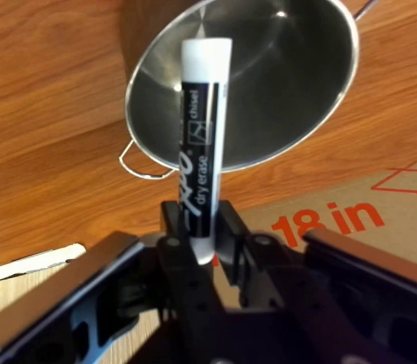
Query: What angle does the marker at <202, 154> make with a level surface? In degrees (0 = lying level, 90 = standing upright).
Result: 26 deg
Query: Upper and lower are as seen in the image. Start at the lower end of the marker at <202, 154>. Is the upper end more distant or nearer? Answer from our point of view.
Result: nearer
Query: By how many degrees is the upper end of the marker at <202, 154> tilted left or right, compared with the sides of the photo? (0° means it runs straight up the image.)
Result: 2 deg right
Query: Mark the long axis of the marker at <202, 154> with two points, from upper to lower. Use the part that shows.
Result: <207, 37> and <197, 264>
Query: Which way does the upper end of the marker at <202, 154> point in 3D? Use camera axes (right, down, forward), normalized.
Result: x=0.05, y=-0.91, z=-0.41
